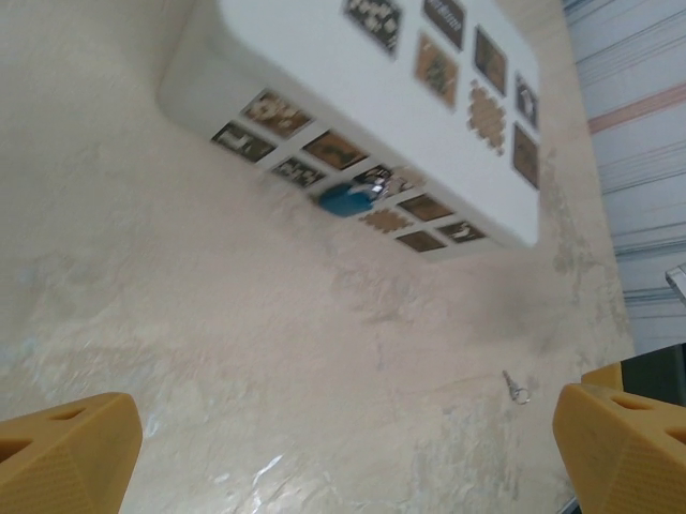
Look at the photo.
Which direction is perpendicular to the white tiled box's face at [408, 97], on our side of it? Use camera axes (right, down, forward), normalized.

(0.64, -0.15, -0.76)

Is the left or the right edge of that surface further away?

The right edge.

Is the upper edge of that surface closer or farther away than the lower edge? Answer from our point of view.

Farther away.

